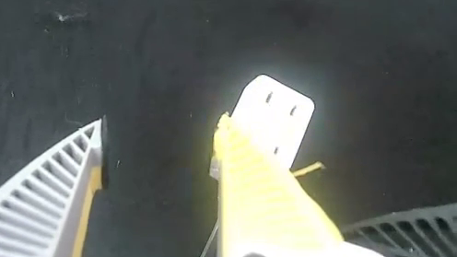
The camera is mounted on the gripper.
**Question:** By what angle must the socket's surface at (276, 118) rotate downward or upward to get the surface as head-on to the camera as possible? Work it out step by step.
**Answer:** Normal (right, down, forward): [0.25, -0.26, -0.93]
Result: Turn it 18 degrees downward.

